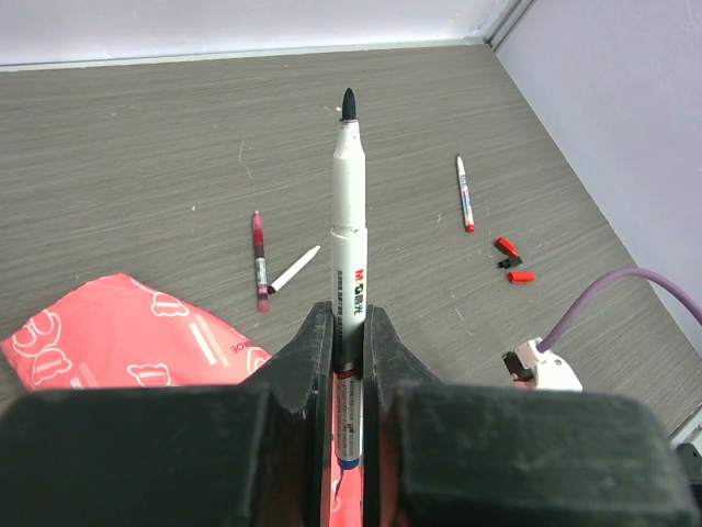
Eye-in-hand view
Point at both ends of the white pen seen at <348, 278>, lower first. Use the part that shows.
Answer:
<349, 472> and <348, 89>
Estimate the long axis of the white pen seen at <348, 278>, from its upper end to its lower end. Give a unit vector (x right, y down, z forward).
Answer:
(0.00, 0.89, 0.46)
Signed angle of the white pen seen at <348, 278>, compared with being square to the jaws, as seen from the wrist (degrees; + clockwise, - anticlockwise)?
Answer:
-1
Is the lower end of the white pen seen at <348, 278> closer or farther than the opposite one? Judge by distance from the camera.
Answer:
farther
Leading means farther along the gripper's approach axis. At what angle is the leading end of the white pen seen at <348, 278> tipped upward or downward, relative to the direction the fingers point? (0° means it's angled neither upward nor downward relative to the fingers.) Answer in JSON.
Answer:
{"direction": "up", "degrees": 67}
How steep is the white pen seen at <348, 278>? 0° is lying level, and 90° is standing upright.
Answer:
49 deg
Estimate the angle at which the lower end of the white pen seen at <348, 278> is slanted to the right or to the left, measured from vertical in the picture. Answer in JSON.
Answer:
{"direction": "none", "degrees": 0}
